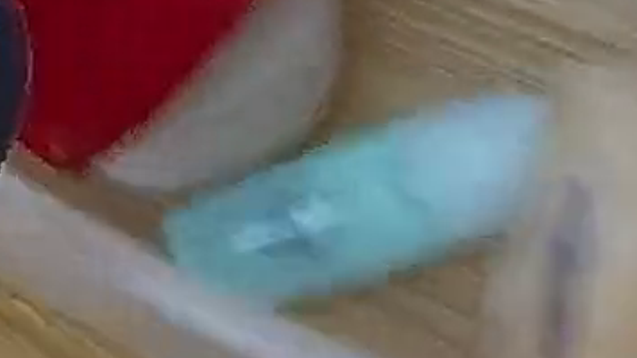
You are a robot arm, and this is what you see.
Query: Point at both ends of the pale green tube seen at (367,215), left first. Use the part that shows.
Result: (166,263) and (566,156)
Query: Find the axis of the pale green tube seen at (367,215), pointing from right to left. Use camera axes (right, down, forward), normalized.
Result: x=-0.95, y=0.26, z=0.17
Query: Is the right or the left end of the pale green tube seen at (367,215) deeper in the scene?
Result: The left end
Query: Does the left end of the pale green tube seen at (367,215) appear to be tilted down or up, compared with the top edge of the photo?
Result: Down
